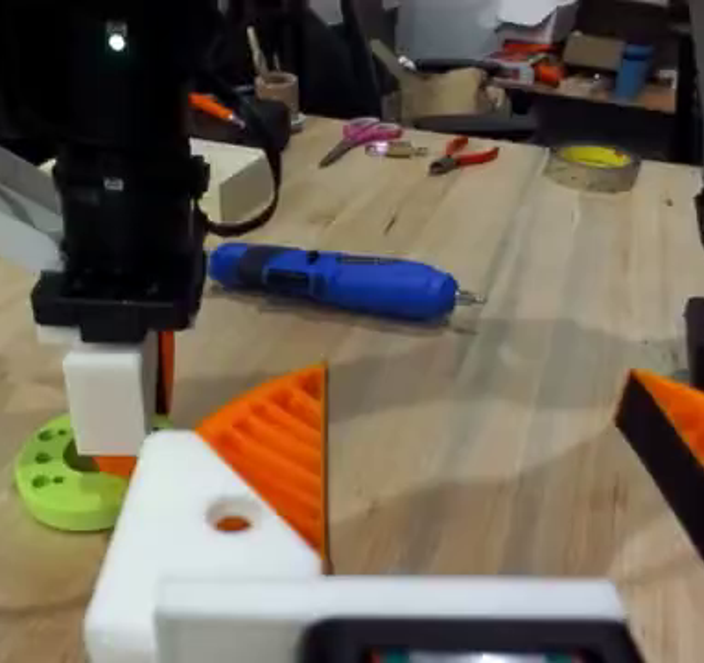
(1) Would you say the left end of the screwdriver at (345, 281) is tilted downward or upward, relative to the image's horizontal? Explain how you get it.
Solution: Ends: left (209, 261); right (483, 301)
Result: up
